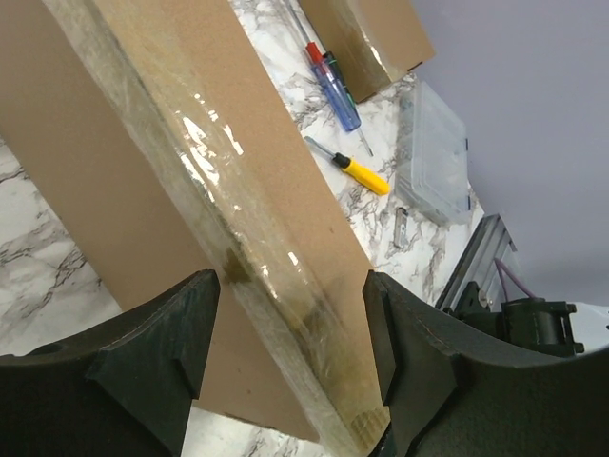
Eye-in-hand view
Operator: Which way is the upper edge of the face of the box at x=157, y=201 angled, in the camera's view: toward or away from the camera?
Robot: Toward the camera.
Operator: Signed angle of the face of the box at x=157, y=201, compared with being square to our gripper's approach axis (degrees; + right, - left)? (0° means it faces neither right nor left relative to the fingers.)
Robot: -37
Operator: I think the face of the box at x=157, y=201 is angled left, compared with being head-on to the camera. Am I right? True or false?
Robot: True.
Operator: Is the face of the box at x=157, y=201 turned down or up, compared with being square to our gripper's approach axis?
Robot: Up.
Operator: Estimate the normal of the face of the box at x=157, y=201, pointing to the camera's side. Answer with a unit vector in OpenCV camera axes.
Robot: (-0.59, 0.47, -0.65)
